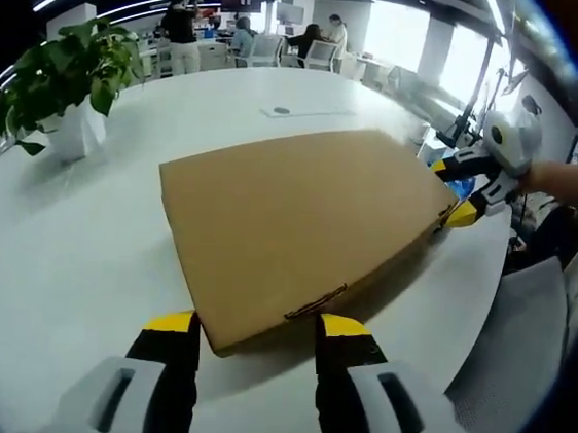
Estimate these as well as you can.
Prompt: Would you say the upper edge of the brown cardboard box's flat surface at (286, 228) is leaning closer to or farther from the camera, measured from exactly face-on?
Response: farther

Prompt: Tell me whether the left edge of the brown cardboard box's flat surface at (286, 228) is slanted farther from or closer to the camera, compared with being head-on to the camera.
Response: closer

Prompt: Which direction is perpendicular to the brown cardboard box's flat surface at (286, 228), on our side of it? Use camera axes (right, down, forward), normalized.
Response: [0.18, -0.62, -0.76]

